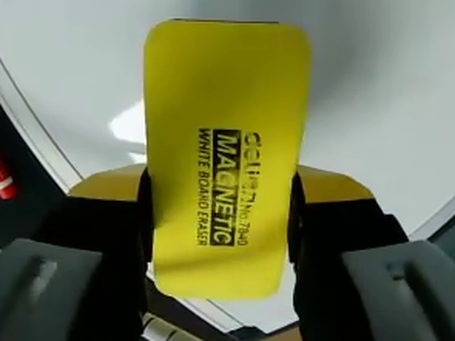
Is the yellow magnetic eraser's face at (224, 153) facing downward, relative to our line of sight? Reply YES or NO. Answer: YES
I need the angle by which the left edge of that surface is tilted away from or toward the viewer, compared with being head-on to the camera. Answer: 2° away from the viewer
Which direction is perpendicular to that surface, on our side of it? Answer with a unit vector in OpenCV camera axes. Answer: [-0.02, 0.45, -0.89]
